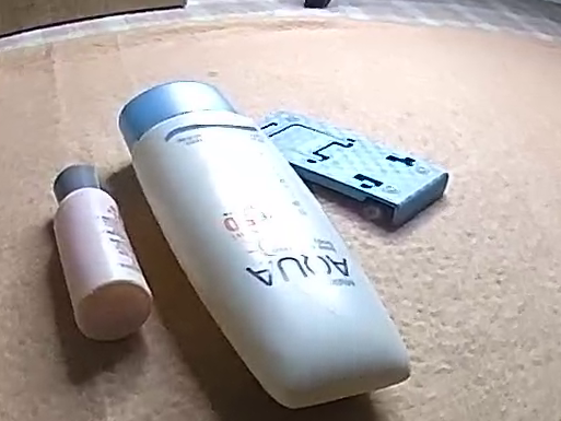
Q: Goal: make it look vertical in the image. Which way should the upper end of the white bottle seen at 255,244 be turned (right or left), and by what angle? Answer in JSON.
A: {"turn": "right", "degrees": 32}
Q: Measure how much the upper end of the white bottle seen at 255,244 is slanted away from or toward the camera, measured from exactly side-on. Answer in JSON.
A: {"direction": "away", "degrees": 46}
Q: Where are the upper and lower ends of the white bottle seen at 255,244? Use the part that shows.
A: 153,84 and 356,409
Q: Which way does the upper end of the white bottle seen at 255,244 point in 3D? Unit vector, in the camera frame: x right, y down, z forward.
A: (-0.40, -0.61, 0.68)
